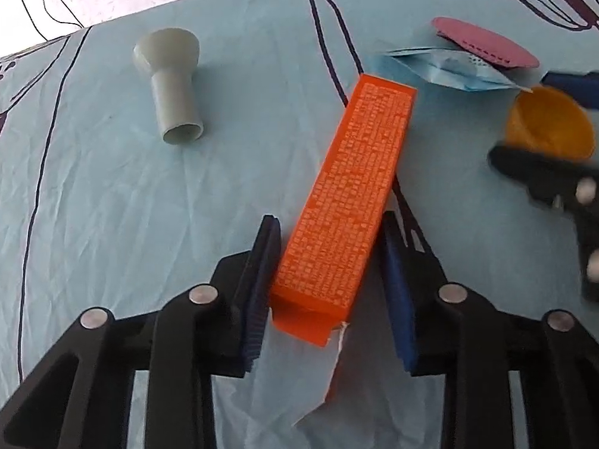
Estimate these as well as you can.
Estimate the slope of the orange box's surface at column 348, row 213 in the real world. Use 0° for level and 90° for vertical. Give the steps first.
Normal (right, down, forward): (-0.10, -0.40, -0.91)
Up: (-0.08, -0.39, -0.92)
Result: 1 deg
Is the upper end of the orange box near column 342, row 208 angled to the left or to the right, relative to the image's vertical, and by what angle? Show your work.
Ends: upper column 386, row 79; lower column 294, row 336
Result: 20 deg right
